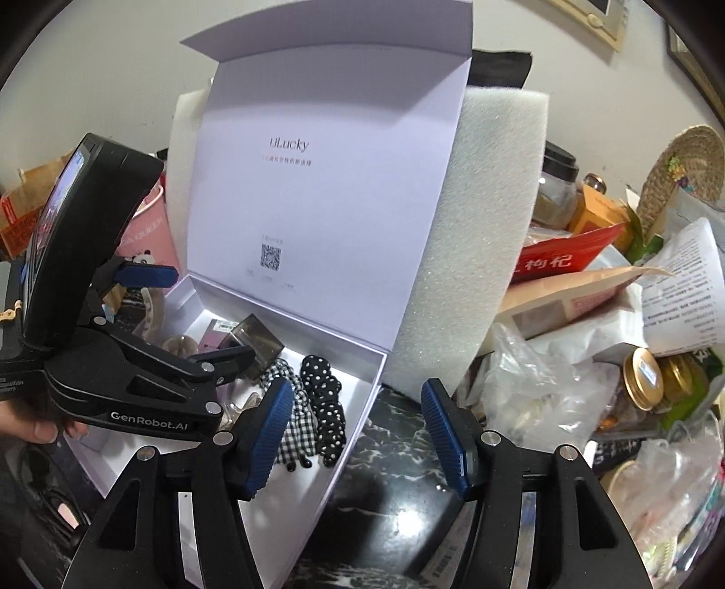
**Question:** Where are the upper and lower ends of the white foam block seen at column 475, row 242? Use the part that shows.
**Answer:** column 515, row 83 and column 412, row 397

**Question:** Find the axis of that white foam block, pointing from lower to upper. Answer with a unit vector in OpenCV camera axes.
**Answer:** [0.19, -0.86, -0.47]

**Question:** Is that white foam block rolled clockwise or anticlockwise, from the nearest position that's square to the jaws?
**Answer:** clockwise

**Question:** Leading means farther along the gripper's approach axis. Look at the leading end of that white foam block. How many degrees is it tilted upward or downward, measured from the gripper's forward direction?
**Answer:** downward by 73 degrees

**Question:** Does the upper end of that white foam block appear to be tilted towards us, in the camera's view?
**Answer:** yes

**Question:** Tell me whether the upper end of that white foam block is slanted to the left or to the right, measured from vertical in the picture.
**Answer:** to the right

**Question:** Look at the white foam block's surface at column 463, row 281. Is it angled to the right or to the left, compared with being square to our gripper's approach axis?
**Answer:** to the left

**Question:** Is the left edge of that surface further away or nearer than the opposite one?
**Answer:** further away

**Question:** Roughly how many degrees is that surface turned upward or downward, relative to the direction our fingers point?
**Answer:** downward by 12 degrees

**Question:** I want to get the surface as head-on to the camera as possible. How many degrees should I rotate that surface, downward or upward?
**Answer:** turn it upward by 17 degrees

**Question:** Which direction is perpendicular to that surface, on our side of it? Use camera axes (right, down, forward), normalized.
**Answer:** [-0.54, 0.33, -0.77]

